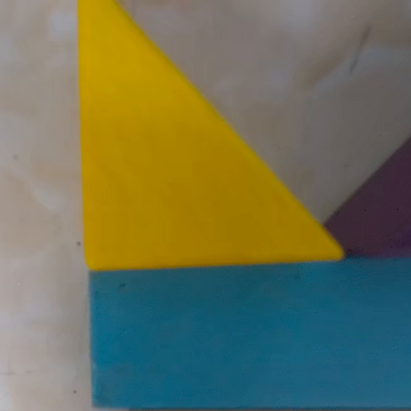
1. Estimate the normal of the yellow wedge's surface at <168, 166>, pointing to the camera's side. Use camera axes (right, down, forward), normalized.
x=0.19, y=-0.04, z=-0.98
